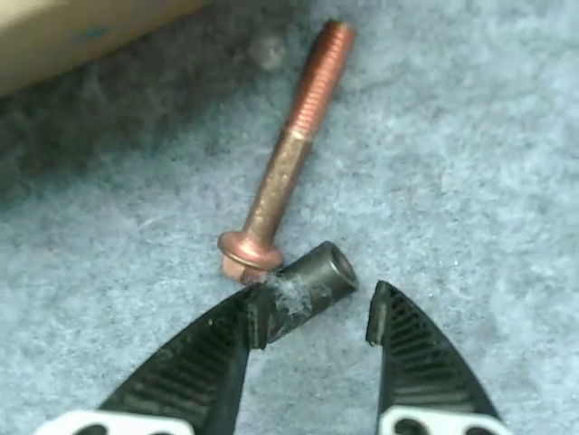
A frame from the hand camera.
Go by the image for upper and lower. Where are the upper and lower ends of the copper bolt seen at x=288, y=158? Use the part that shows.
x=344, y=23 and x=237, y=280

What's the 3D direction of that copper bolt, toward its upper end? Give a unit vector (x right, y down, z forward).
x=0.38, y=-0.88, z=-0.30

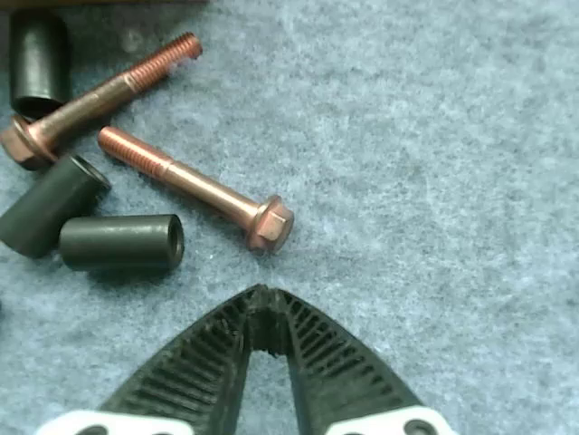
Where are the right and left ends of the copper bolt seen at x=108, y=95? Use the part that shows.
x=198, y=40 and x=10, y=155

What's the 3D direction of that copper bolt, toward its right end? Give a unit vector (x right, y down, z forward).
x=0.78, y=-0.59, z=0.20

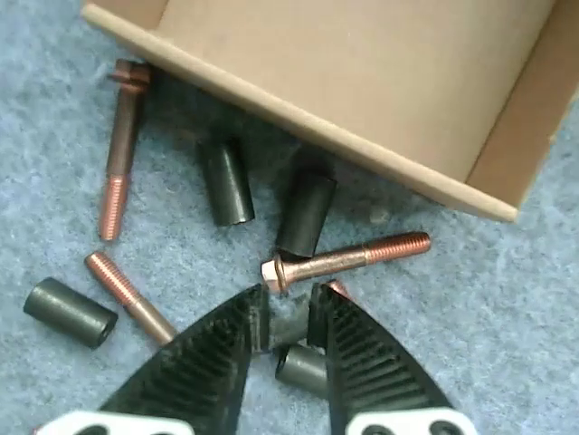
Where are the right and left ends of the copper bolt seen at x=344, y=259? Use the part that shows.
x=429, y=238 and x=263, y=280

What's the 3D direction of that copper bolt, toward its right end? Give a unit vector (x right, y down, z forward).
x=0.97, y=-0.24, z=0.04

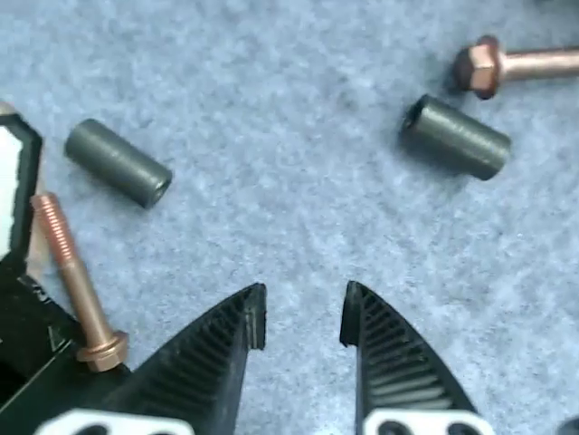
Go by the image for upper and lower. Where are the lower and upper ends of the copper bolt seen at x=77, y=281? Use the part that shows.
x=111, y=368 and x=42, y=193

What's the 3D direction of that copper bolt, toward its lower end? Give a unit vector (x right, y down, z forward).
x=0.27, y=0.95, z=0.17

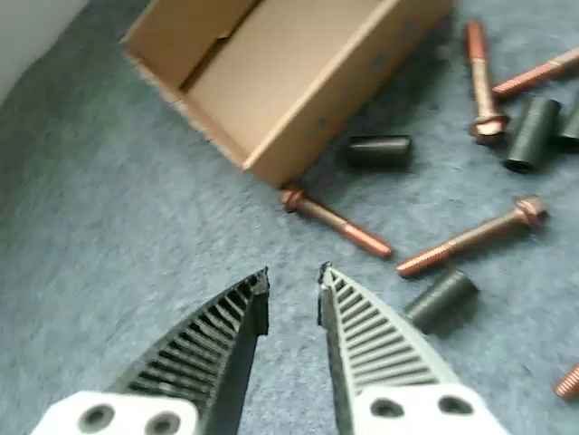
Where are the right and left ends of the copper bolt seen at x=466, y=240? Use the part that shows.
x=542, y=204 and x=398, y=272

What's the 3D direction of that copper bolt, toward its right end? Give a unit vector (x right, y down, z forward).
x=0.80, y=-0.48, z=-0.36

